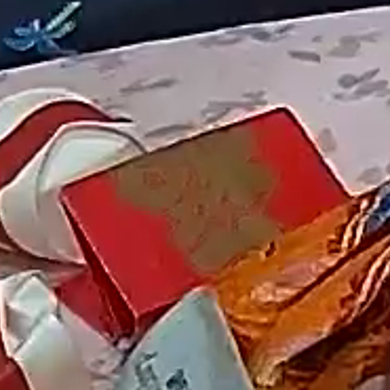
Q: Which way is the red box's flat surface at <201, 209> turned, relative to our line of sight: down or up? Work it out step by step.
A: Normal (right, down, forward): (0.17, -0.61, -0.77)
Result: Up.
